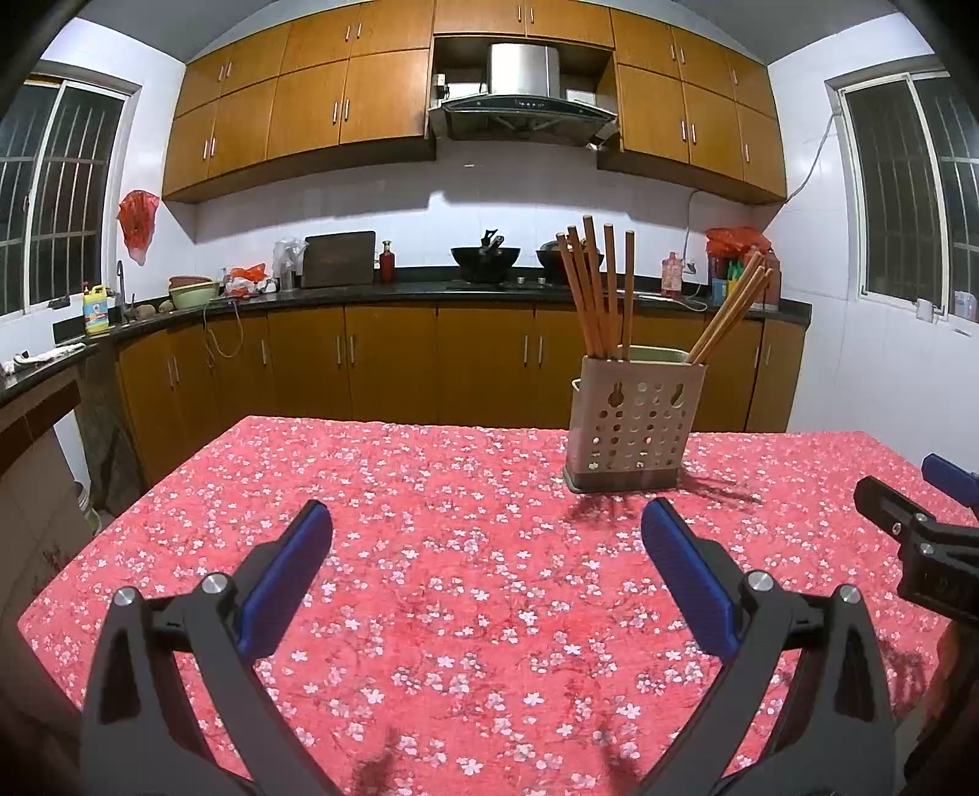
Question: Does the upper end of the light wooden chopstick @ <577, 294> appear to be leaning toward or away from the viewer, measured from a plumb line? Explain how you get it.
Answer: Ends: upper <559, 232>; lower <593, 356>
Axis, lower to upper (right, down, forward): x=-0.35, y=-0.72, z=-0.60
Up: x=0.03, y=-0.95, z=-0.32
Result: toward the viewer

